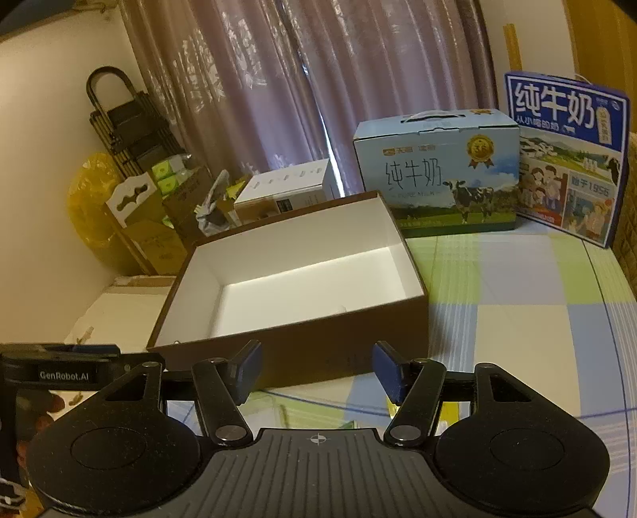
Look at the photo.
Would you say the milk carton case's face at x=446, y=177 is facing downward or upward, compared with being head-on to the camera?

down

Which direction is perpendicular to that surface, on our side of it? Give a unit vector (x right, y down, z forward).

x=-0.21, y=0.65, z=-0.73

